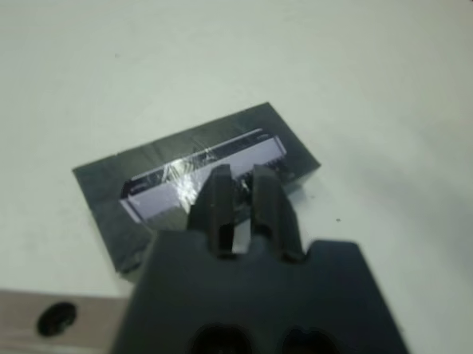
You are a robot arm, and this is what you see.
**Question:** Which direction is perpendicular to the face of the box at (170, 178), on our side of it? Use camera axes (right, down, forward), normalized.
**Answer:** x=0.17, y=-0.49, z=-0.85

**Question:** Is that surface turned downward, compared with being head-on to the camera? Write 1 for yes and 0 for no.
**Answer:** 0

